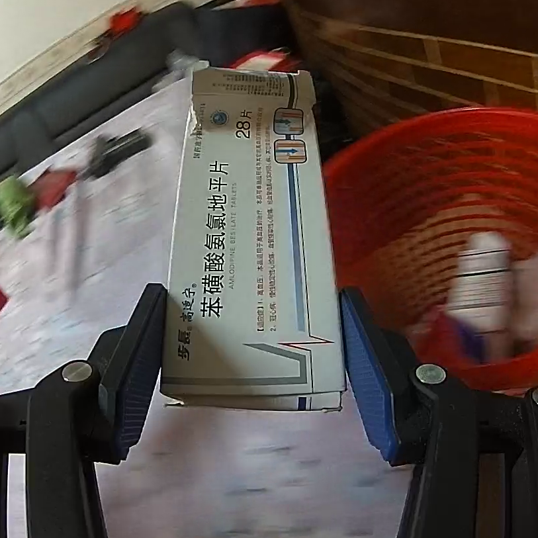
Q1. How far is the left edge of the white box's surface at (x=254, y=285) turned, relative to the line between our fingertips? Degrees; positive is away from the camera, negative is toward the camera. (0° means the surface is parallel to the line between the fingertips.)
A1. 2

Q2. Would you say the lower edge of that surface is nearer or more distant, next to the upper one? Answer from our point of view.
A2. Nearer.

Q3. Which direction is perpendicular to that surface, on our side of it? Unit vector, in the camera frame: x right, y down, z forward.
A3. [0.02, -0.42, -0.91]

